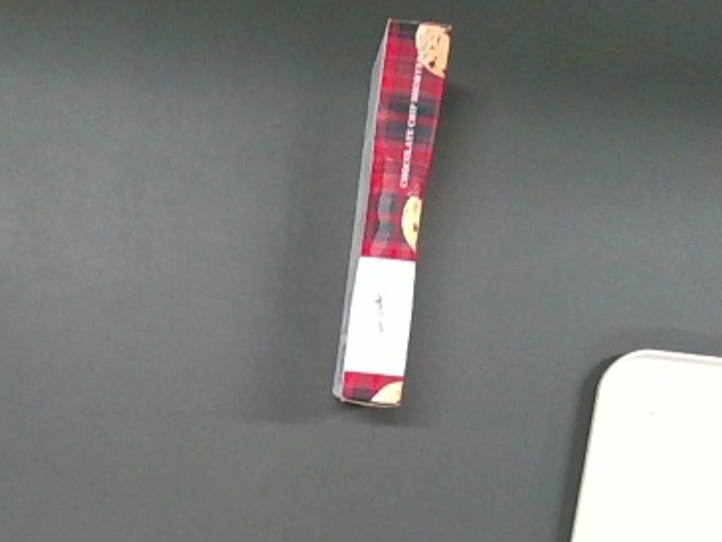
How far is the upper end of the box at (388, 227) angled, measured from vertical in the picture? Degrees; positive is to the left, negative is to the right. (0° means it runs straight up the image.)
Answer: -8
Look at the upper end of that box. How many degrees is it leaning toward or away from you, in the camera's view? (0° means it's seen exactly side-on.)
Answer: away by 12 degrees
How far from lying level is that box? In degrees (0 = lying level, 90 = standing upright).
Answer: 1 degree
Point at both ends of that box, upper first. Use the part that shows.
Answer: (416, 22) and (364, 405)
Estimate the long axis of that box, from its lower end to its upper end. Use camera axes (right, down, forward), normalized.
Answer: [0.12, -0.98, 0.14]
